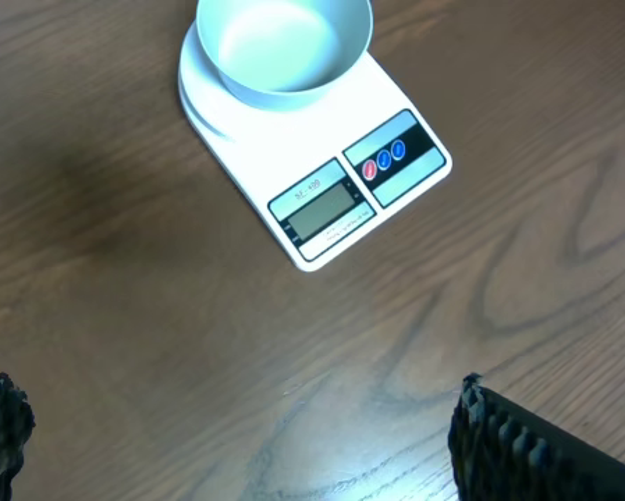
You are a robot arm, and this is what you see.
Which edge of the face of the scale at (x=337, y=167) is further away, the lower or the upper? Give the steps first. Normal (right, down, forward): x=0.22, y=-0.13, z=-0.97
Result: The upper edge
